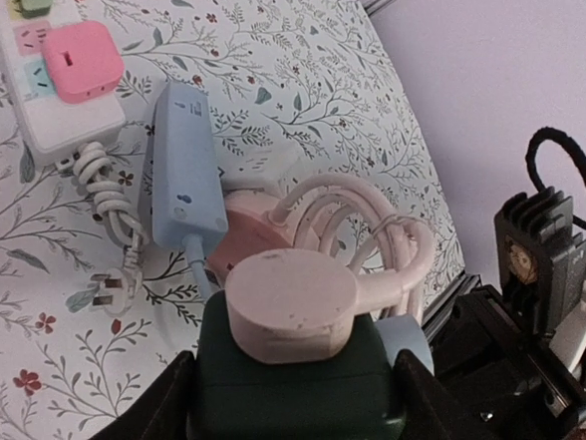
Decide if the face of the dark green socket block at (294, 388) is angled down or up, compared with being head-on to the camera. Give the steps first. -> Normal (right, down, forward): x=0.04, y=-0.79, z=-0.62
Result: Up
